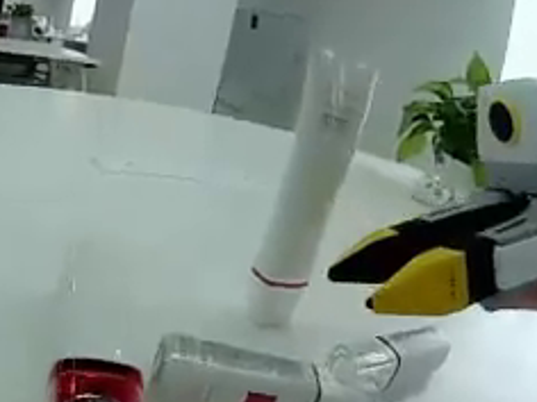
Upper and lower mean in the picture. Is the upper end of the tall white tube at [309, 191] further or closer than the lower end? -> Closer
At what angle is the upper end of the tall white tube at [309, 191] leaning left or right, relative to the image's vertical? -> 19 deg right
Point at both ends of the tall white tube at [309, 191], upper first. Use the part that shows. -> [349, 57] and [256, 323]
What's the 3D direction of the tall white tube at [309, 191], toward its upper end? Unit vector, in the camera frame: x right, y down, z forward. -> (0.33, -0.92, -0.22)
